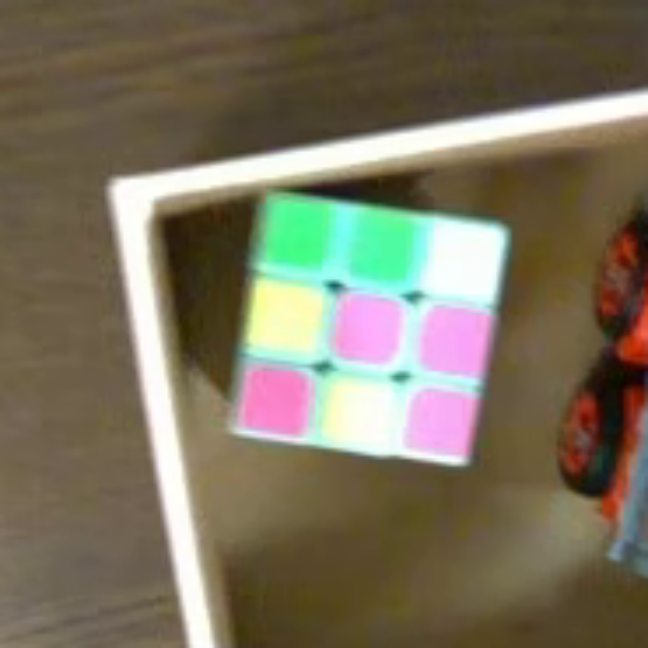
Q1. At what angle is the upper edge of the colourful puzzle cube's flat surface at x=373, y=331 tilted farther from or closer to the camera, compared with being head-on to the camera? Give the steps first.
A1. Normal (right, down, forward): (0.09, 0.08, -0.99)
Result: Closer to the camera by 5°.

